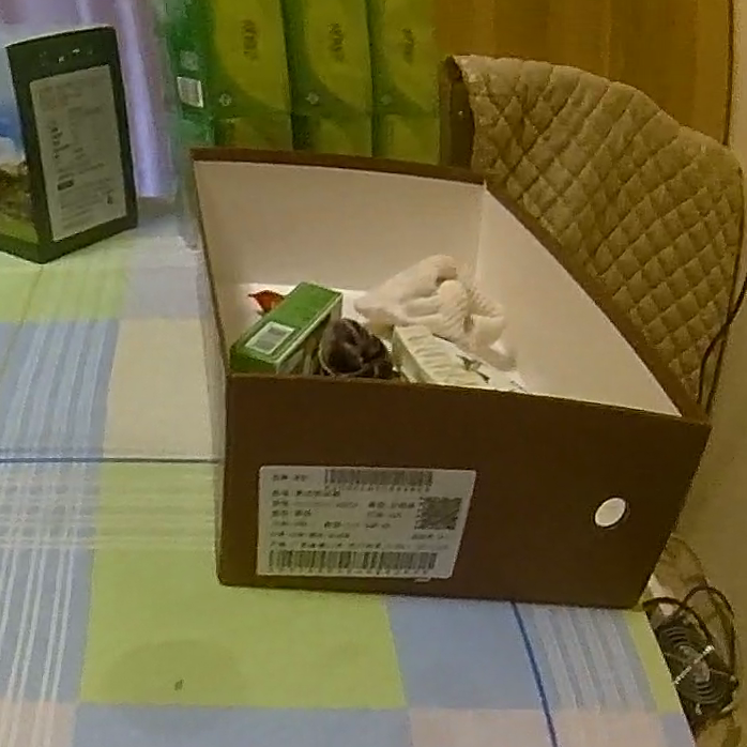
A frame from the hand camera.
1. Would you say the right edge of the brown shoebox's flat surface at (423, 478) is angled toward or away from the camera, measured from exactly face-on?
away from the camera
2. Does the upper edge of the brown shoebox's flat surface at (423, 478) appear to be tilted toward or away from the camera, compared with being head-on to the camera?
toward the camera
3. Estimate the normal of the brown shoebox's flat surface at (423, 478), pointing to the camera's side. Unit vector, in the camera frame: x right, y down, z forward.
[0.20, 0.50, -0.84]
